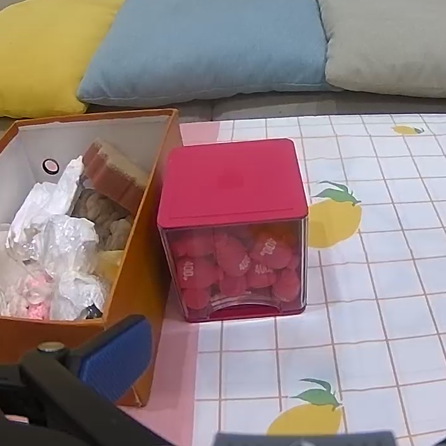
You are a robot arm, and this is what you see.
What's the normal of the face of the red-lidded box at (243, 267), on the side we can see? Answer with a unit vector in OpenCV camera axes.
x=0.02, y=0.60, z=-0.80

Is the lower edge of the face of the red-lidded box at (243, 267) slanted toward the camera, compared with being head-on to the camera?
No

